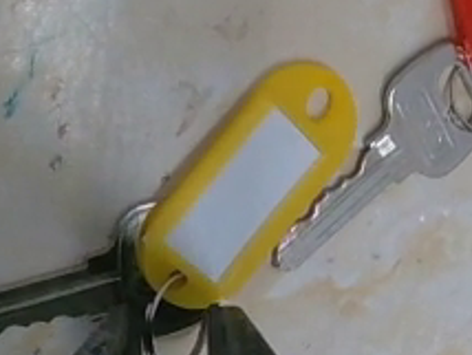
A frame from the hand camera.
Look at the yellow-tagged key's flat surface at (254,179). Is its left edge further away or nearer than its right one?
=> nearer
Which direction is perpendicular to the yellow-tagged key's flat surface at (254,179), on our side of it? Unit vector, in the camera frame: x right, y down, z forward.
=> (0.43, 0.29, -0.85)
